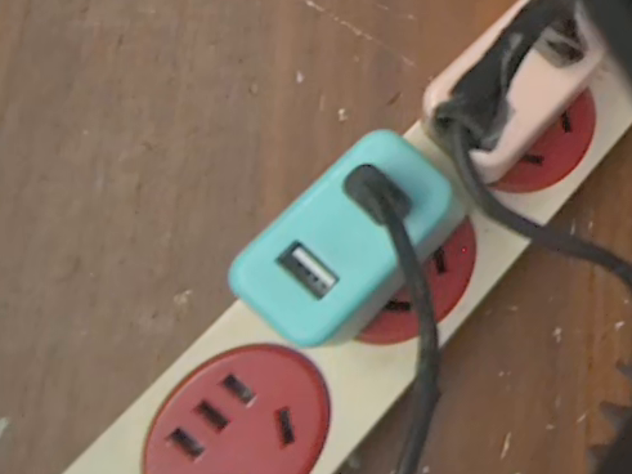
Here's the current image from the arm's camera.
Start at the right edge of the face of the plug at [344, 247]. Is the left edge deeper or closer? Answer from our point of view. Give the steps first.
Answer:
Normal (right, down, forward): x=-0.27, y=-0.17, z=-0.95
Result: deeper
